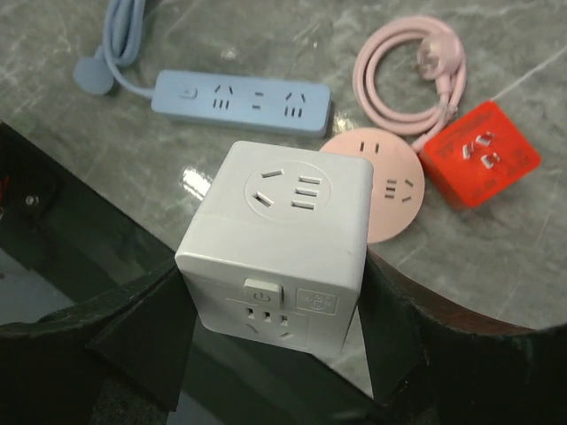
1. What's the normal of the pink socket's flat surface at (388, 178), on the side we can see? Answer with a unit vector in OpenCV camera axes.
[-0.24, 0.02, -0.97]
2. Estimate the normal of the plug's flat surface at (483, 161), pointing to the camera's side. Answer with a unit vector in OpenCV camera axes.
[-0.25, -0.03, -0.97]
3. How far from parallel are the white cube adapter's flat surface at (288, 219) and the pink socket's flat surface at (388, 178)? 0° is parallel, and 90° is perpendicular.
41°
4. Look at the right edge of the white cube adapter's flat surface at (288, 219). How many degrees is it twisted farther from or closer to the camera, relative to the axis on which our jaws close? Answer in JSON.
{"direction": "farther", "degrees": 1}
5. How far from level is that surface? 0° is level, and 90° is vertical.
41°
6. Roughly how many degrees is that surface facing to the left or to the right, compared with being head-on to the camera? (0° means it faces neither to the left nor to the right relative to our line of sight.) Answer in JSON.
{"direction": "none", "degrees": 0}
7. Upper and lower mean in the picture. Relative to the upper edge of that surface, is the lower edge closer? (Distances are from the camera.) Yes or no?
yes
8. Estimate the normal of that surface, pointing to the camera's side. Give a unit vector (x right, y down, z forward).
[-0.01, -0.62, -0.79]
